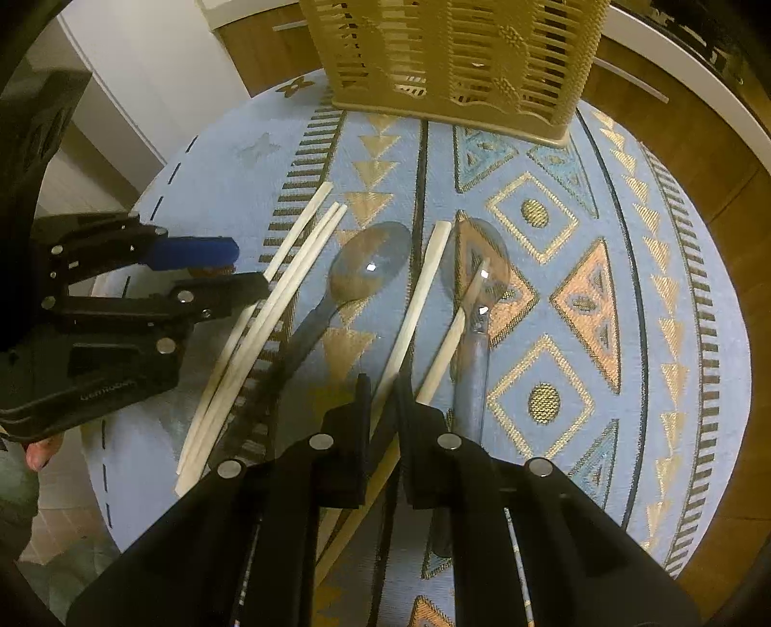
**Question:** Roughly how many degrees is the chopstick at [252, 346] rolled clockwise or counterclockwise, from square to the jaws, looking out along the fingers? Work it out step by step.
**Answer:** Ends: upper [343, 203]; lower [182, 496]
Axis, lower to upper (right, down, forward): (0.49, -0.85, 0.19)
Fingers: (0.00, -0.25, 0.97)
Result: Clockwise by 32 degrees.

